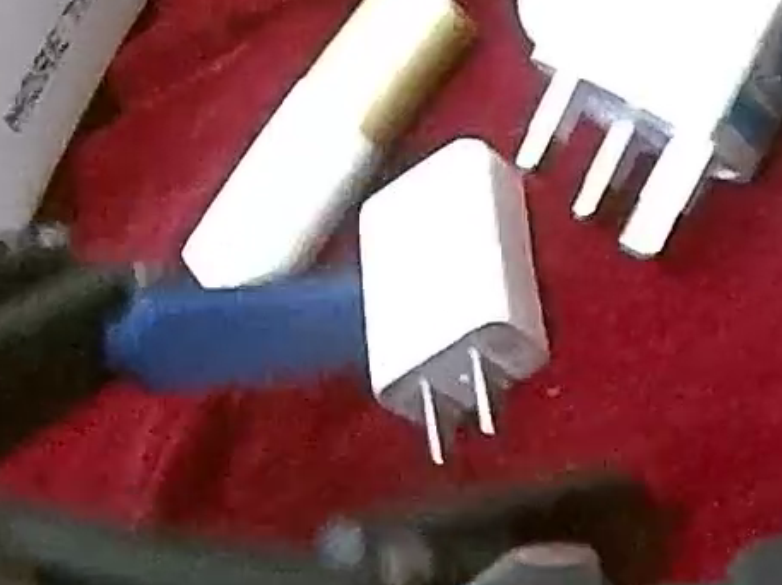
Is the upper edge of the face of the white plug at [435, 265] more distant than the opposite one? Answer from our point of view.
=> yes
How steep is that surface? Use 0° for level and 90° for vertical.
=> 1 degree
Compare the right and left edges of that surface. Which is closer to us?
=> right
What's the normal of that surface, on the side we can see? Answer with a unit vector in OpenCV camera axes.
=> x=-0.68, y=-0.44, z=-0.59
